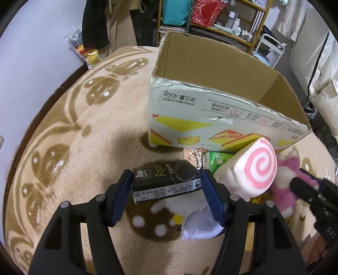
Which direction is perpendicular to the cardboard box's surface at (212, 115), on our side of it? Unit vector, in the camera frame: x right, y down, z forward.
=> x=-0.09, y=0.89, z=-0.44
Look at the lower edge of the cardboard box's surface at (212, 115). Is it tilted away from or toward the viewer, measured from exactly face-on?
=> away
